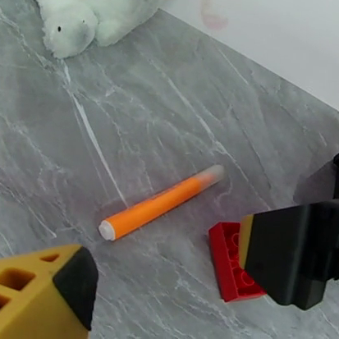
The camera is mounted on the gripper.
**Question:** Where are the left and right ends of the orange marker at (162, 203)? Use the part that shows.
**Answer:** (101, 235) and (224, 168)

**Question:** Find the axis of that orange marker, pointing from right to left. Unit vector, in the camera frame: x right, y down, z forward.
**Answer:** (-0.70, 0.33, -0.63)

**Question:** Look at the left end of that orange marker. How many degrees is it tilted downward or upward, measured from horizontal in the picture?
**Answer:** downward by 28°

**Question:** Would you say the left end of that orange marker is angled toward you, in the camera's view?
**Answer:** yep

